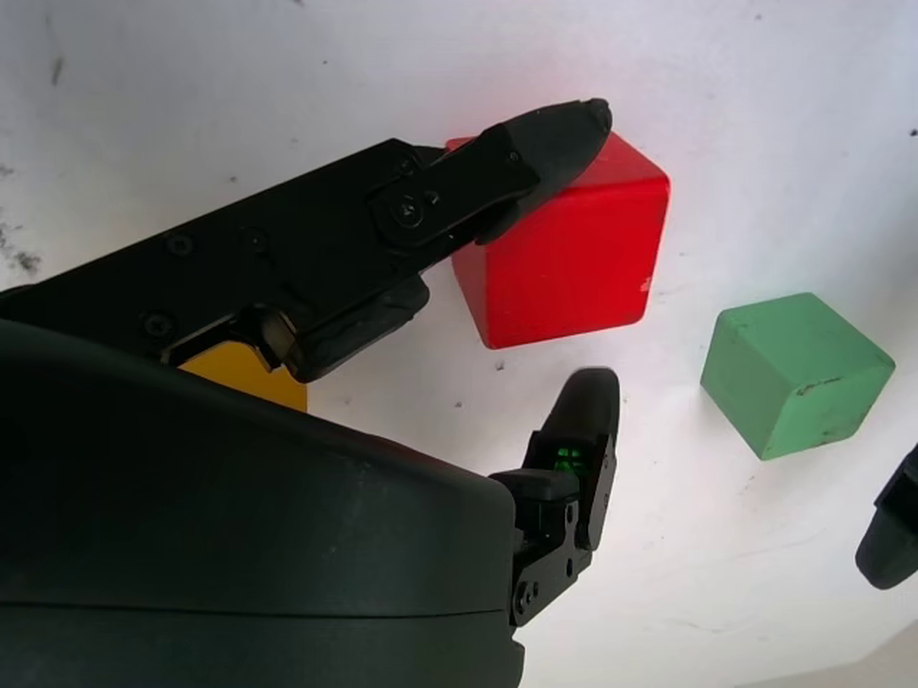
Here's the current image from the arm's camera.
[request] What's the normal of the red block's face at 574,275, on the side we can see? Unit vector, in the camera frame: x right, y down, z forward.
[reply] (0.22, 0.66, -0.72)
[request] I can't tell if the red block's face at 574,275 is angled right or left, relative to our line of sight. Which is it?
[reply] right
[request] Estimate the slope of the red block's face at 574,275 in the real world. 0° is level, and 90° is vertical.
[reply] 2°
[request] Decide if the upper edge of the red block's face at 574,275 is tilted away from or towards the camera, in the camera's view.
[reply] towards the camera
